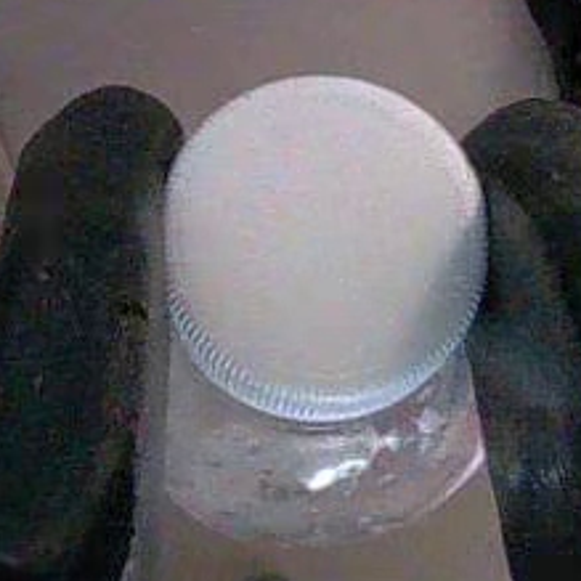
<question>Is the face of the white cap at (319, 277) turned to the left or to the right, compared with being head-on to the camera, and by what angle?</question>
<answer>1 degree left.</answer>
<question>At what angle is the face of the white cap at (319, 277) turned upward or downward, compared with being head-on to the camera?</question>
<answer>5 degrees down.</answer>
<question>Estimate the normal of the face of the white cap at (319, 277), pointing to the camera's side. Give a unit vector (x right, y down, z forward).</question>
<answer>x=-0.04, y=0.10, z=-0.99</answer>
